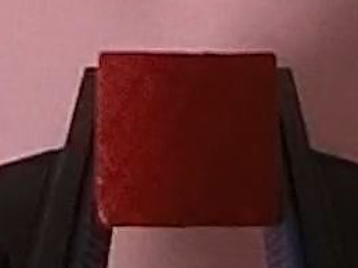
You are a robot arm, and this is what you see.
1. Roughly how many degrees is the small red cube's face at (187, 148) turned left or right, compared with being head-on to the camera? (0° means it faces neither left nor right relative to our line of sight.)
Right by 10 deg.
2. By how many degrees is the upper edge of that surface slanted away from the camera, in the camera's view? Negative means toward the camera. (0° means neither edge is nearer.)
2
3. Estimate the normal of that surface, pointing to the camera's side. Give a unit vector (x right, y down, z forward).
x=0.16, y=-0.04, z=-0.99
